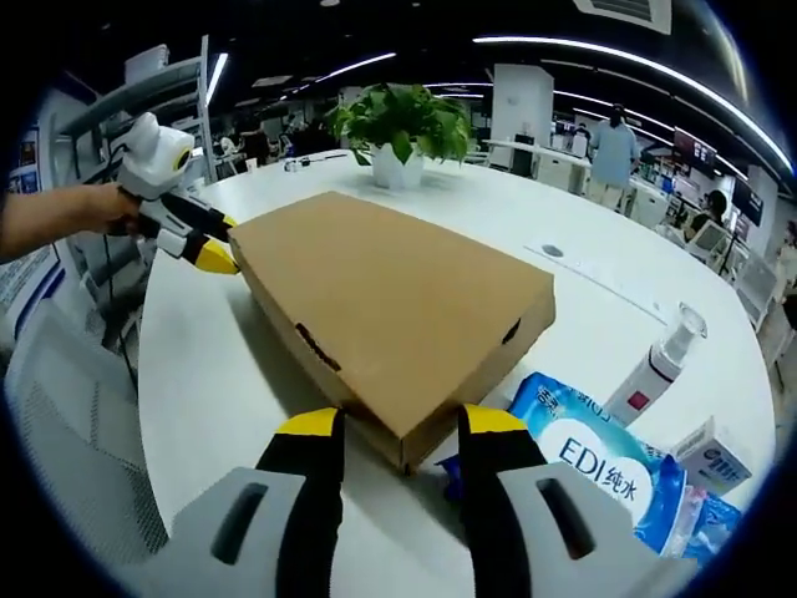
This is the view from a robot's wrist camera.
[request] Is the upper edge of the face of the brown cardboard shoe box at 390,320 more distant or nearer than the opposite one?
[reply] More distant.
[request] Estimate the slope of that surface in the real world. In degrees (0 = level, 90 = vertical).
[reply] 1 deg.
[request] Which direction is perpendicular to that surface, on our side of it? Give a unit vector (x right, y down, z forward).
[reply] [-0.04, -0.77, -0.64]
